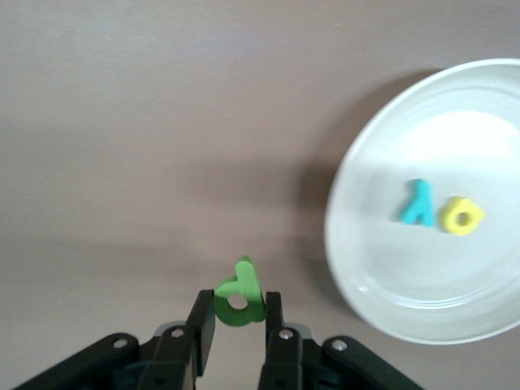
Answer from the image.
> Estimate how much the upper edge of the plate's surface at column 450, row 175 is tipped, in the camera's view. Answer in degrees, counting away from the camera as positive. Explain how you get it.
Normal (right, down, forward): x=0.08, y=0.27, z=-0.96
Result: -15
